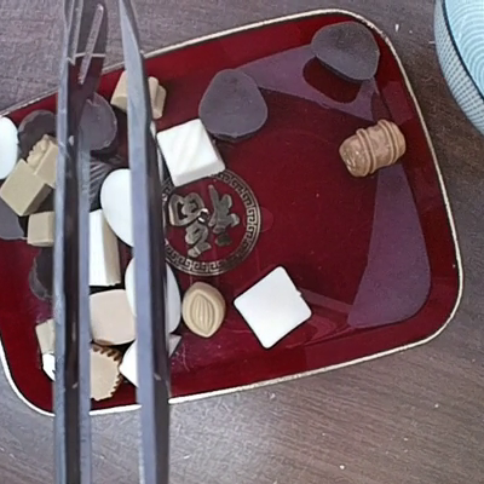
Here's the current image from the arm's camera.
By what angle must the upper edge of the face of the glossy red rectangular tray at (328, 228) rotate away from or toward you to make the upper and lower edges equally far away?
Turn it 3 degrees toward me.

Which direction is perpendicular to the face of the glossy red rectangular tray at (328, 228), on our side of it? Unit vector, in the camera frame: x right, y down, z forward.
[0.03, -0.02, -1.00]

